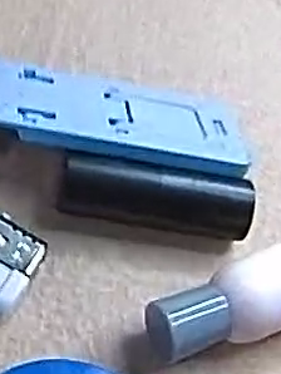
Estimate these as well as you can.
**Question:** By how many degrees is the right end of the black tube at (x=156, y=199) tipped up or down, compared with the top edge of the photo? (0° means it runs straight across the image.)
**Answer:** down by 12°

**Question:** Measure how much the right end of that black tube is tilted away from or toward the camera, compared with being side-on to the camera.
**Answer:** away from the camera by 13°

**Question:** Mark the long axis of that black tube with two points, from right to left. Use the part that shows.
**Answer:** (x=253, y=221) and (x=57, y=179)

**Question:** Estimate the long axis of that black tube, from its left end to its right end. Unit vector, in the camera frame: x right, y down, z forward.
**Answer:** (0.96, 0.19, 0.20)

